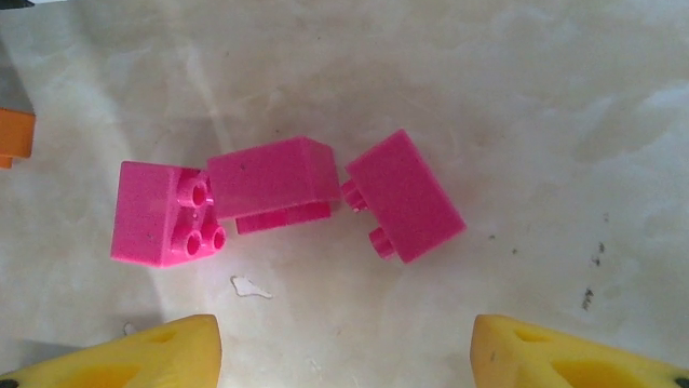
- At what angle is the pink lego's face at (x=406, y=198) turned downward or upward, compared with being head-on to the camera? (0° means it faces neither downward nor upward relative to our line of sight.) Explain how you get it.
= Normal (right, down, forward): x=-0.19, y=-0.02, z=-0.98
Result: 0°.
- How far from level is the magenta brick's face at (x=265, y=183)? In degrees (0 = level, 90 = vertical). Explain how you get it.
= Normal (right, down, forward): x=-0.23, y=-0.04, z=-0.97
Up: x=-0.23, y=0.00, z=-0.97
Result: 2°.
